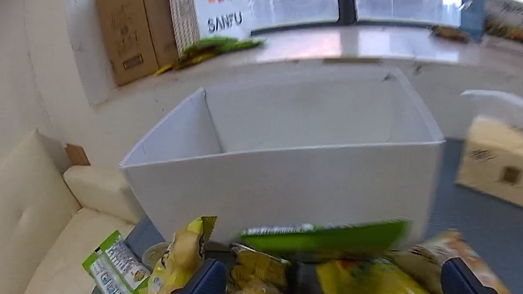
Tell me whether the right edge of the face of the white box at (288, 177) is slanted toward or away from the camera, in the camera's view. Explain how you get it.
Normal (right, down, forward): [-0.24, 0.53, -0.82]
Result: Toward
